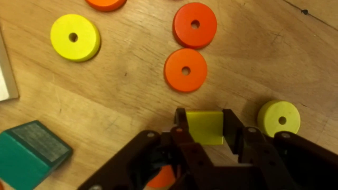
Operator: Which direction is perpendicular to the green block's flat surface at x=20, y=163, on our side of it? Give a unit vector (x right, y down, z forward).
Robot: x=0.08, y=0.06, z=-0.99
